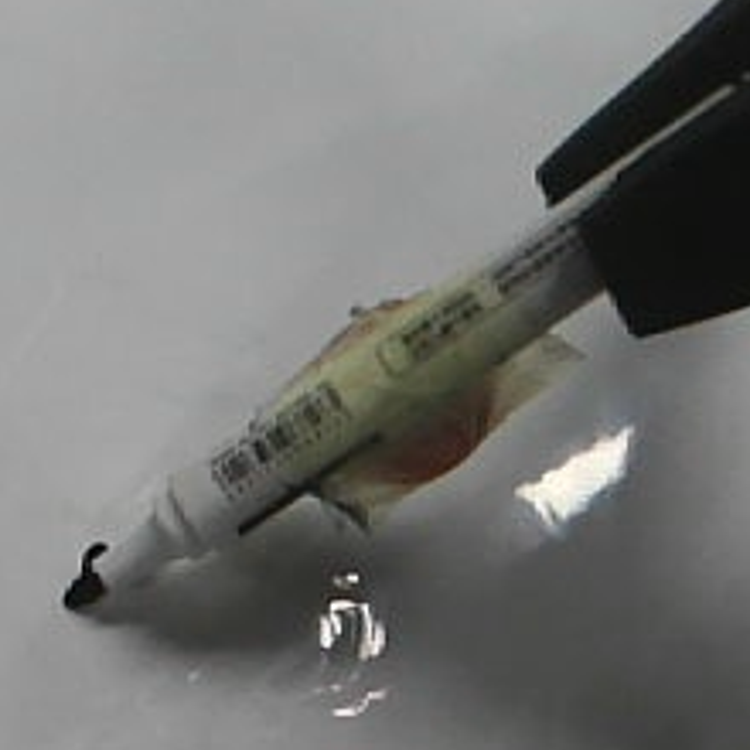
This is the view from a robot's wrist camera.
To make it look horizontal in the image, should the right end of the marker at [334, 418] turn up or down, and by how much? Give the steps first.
Ends: right [618, 222]; left [66, 604]
Result: turn it down by 35 degrees

